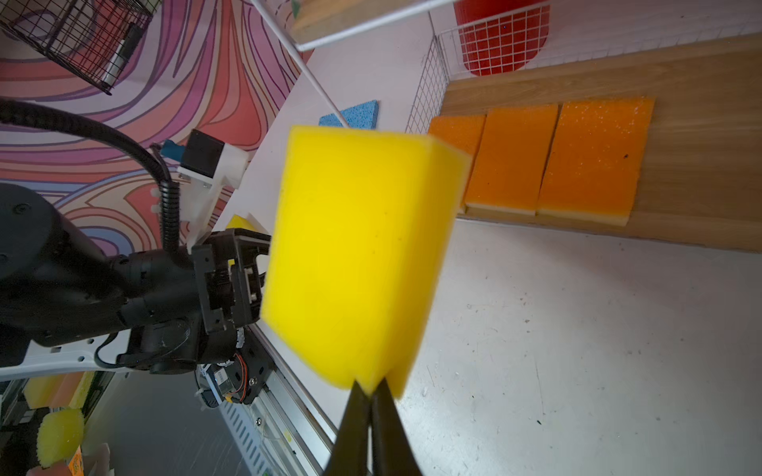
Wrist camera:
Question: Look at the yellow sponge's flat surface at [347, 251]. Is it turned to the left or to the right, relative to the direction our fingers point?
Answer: to the left

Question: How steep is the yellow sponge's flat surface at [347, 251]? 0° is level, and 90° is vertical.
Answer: 20°

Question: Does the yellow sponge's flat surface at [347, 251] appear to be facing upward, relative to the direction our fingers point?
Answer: yes

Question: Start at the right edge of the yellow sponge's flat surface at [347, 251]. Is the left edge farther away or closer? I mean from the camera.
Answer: farther away

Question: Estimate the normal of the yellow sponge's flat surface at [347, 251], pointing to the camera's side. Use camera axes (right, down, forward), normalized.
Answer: [-0.50, 0.03, -0.87]

